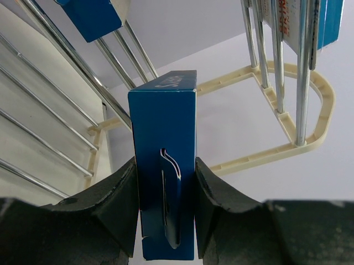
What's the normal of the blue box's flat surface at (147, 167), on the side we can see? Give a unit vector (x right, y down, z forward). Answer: x=-0.10, y=0.31, z=-0.94
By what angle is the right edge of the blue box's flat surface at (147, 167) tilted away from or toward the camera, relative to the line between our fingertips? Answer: 5 degrees toward the camera
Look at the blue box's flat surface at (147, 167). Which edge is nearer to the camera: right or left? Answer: the right edge
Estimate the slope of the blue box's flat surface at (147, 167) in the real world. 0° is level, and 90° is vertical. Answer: 89 degrees
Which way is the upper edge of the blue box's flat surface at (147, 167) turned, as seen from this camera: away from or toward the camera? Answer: toward the camera
